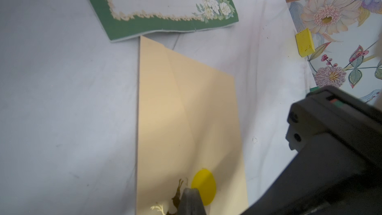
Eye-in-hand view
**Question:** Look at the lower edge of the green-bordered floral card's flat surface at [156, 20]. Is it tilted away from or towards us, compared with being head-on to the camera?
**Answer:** Towards.

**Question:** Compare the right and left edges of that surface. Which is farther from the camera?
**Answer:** Right.

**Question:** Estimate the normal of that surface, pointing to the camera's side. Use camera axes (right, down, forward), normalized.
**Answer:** (0.59, -0.26, -0.76)

